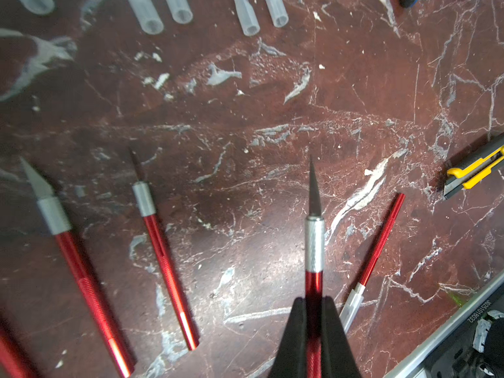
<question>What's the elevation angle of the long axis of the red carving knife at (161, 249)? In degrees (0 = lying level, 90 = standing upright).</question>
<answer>1°</answer>
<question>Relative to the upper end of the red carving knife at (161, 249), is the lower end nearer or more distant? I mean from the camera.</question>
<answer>more distant</answer>
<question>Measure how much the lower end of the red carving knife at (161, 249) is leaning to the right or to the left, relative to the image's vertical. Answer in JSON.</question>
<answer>{"direction": "right", "degrees": 18}</answer>
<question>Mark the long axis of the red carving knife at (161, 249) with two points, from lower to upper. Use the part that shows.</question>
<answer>(194, 349) and (128, 150)</answer>
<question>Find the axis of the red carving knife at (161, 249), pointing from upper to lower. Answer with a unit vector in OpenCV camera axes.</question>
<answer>x=0.27, y=0.96, z=0.10</answer>
